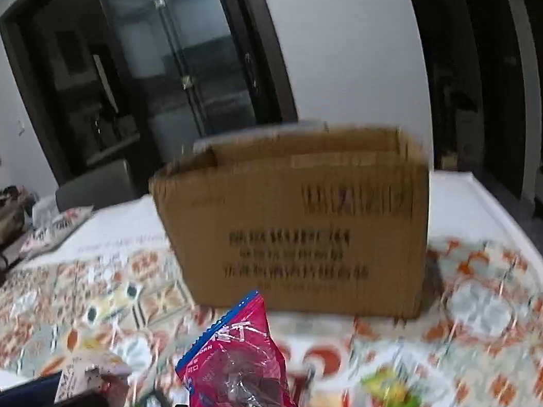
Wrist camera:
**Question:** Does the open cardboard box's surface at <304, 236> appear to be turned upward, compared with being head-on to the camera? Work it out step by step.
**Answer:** Normal (right, down, forward): (-0.25, 0.43, -0.87)
Result: No.

